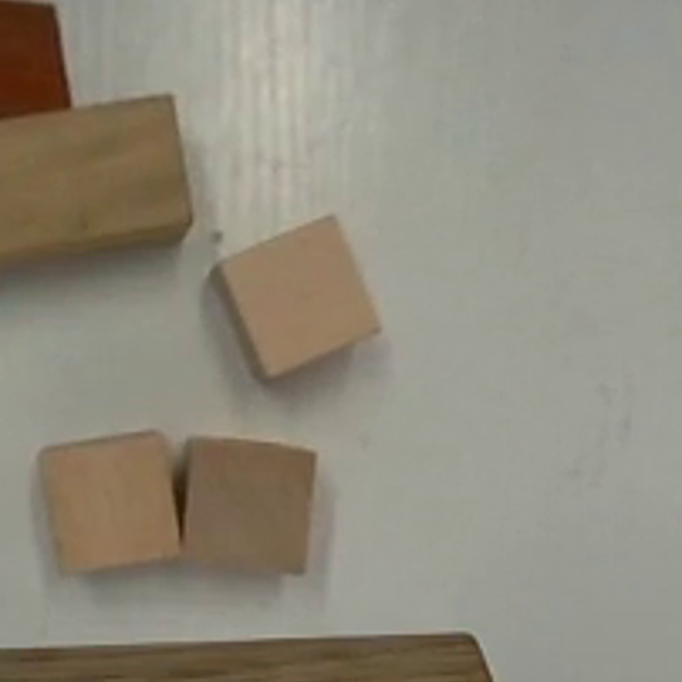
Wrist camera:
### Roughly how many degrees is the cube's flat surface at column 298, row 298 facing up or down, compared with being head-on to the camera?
4 degrees up

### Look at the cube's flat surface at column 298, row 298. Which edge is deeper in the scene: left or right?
right

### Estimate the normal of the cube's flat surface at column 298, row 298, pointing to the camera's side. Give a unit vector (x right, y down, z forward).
(0.18, -0.04, -0.98)

